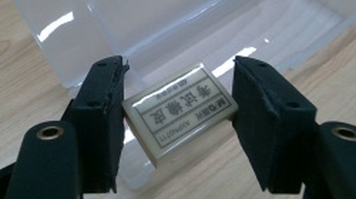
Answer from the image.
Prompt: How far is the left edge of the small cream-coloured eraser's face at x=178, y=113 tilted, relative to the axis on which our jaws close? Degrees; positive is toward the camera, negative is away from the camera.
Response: 2

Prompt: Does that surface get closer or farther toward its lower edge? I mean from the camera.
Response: closer

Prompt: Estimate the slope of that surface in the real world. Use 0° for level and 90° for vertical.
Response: 8 deg

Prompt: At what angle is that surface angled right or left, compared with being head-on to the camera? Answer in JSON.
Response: {"direction": "right", "degrees": 8}

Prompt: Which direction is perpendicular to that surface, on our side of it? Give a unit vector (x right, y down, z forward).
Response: [0.13, -0.38, -0.92]

